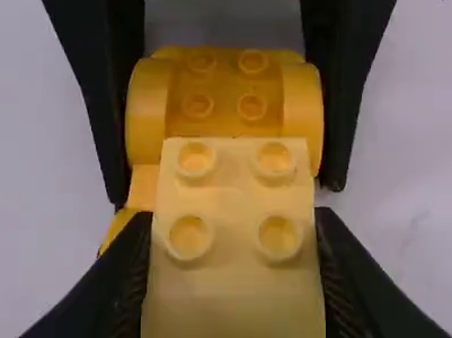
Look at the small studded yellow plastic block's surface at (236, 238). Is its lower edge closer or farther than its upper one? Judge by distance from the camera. Closer.
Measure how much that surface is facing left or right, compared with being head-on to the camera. 1° right.
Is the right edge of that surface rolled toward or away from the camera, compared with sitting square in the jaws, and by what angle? 2° away from the camera.
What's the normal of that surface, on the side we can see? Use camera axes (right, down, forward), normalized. (-0.01, -0.44, -0.90)
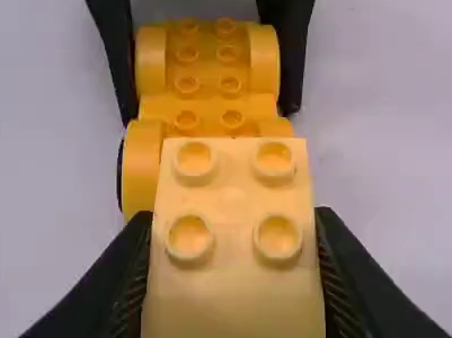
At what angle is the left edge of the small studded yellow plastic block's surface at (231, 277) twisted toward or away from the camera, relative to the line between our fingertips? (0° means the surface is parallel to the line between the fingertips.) 3° toward the camera.
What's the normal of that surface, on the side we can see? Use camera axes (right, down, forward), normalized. (0.02, -0.34, -0.94)
